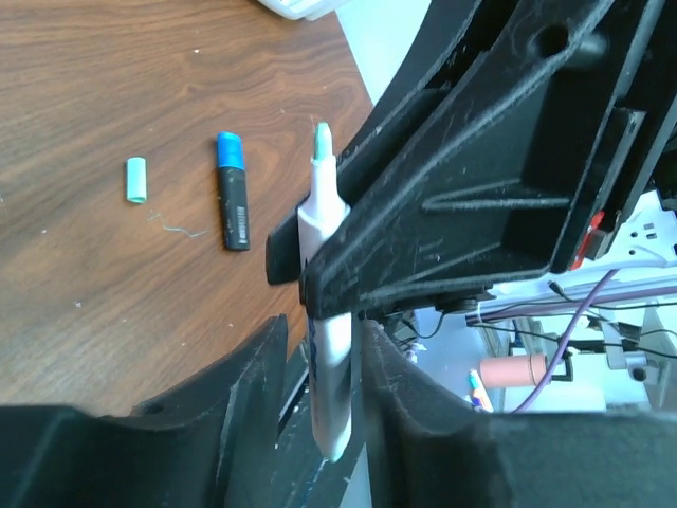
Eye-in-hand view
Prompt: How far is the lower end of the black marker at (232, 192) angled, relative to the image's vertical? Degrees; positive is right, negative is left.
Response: 4

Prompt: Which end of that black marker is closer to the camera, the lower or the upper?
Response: lower

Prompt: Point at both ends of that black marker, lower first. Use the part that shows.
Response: (237, 251) and (228, 131)

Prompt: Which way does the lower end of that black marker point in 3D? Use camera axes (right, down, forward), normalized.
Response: x=0.10, y=0.99, z=-0.14

